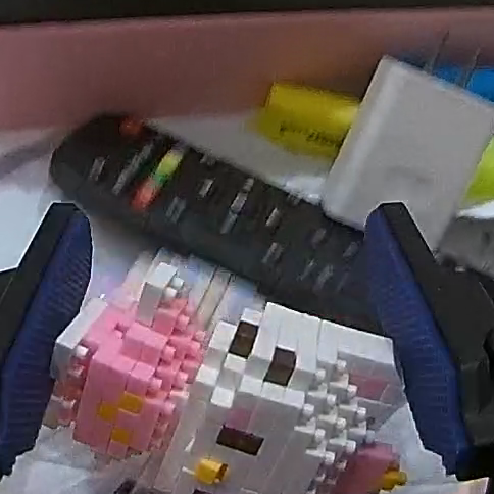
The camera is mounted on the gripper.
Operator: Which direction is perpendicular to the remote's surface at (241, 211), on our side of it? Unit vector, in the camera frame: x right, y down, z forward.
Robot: (0.23, -0.47, -0.85)
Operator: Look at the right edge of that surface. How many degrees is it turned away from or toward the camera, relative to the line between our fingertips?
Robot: 10° away
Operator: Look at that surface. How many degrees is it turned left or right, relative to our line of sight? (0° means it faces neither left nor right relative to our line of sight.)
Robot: 15° right
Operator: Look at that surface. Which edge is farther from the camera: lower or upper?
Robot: upper
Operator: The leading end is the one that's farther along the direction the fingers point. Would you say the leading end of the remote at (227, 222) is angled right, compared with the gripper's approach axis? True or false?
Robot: false
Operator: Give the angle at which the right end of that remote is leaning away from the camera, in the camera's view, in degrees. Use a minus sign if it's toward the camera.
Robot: -3
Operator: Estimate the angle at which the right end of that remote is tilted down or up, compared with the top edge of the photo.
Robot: 26° down
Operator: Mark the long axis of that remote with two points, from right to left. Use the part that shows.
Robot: (397, 300) and (62, 137)
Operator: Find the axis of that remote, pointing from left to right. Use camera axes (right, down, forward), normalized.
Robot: (0.90, 0.44, 0.00)
